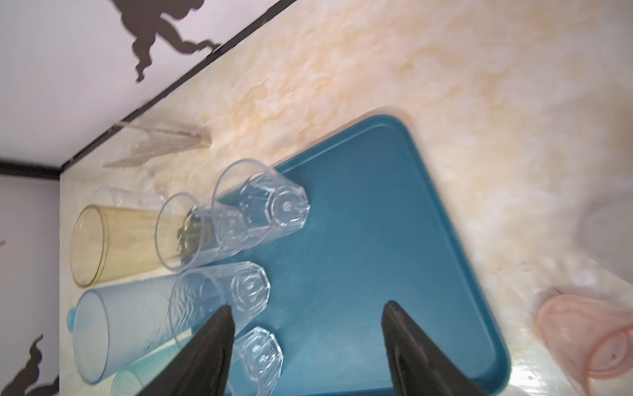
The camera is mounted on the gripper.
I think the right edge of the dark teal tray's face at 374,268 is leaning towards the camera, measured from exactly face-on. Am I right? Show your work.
Normal (right, down, forward): (-0.37, -0.07, -0.93)
Result: Yes
